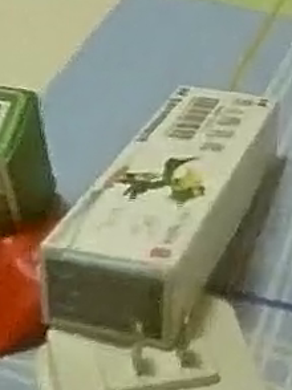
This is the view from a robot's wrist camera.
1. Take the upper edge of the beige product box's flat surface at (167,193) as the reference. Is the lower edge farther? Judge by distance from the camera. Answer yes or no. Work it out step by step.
Normal (right, down, forward): [0.04, -0.87, -0.49]
Result: No.
